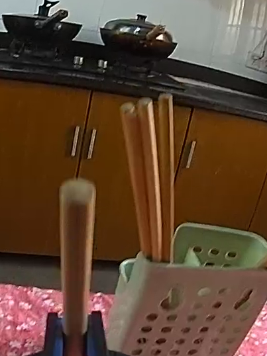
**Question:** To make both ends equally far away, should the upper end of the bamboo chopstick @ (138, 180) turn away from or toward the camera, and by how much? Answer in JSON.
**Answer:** {"turn": "away", "degrees": 41}

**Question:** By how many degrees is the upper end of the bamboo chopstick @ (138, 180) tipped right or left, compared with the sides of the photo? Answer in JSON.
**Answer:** {"direction": "left", "degrees": 7}

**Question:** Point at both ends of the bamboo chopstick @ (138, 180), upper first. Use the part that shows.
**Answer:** (127, 102) and (146, 257)

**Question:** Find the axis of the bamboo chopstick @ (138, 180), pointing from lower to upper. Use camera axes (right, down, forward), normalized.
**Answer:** [-0.10, -0.77, -0.63]

